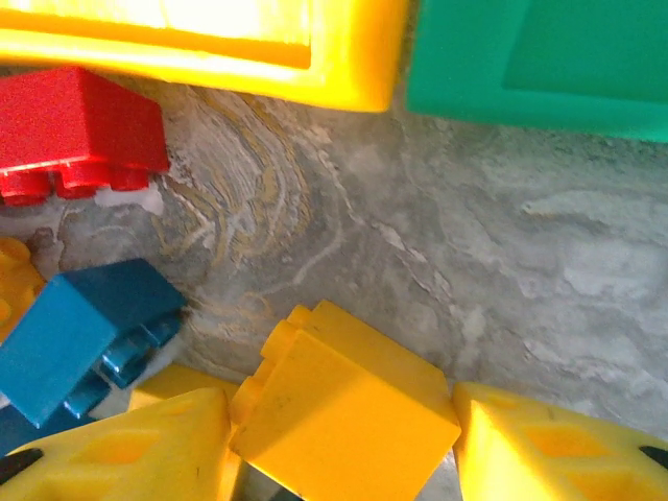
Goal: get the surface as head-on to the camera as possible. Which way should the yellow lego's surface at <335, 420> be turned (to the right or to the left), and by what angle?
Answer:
turn it right by 3 degrees
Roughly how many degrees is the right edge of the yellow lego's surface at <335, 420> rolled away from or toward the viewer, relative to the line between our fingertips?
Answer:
toward by 3 degrees
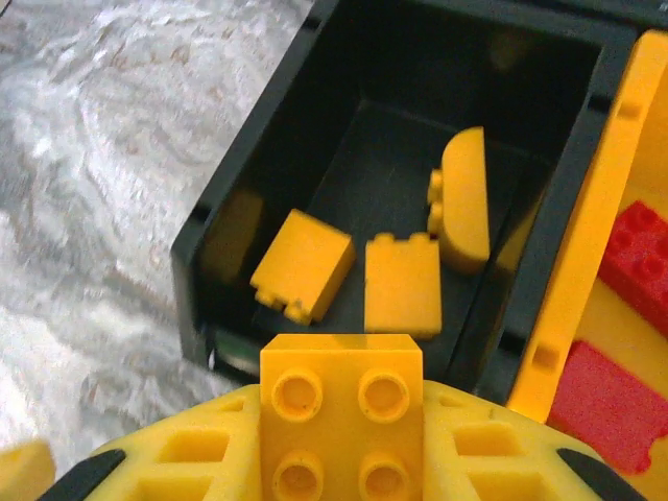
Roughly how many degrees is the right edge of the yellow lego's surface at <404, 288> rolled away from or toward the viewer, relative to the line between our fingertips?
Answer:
toward by 8 degrees
